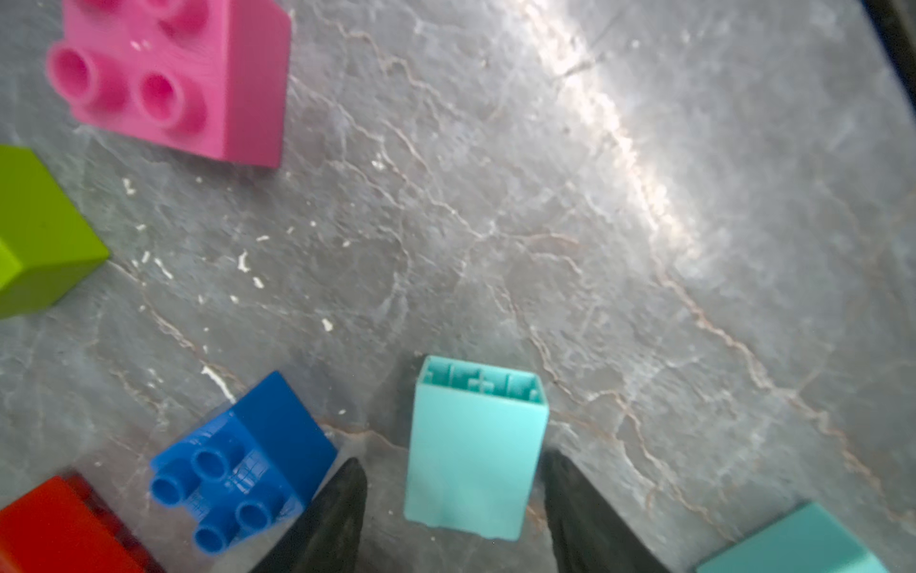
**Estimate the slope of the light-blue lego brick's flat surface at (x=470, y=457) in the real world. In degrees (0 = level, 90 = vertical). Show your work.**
Normal (right, down, forward): [-0.04, 0.22, -0.97]
Up: [-0.08, 0.26, -0.96]
Result: 3 degrees

